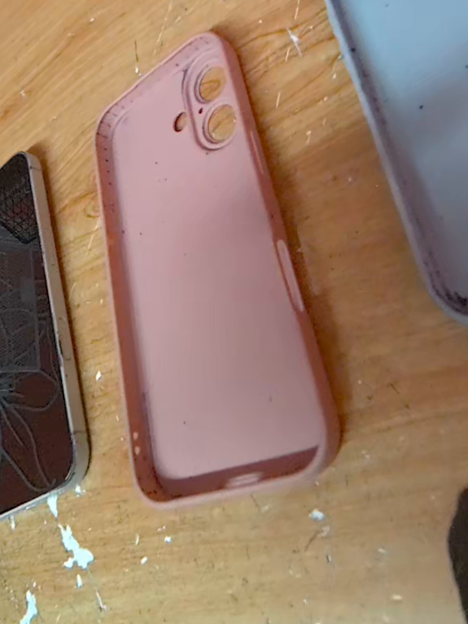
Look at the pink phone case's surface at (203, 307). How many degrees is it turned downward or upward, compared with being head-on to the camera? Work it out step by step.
Normal (right, down, forward): [-0.55, -0.10, -0.83]
Result: up by 8 degrees
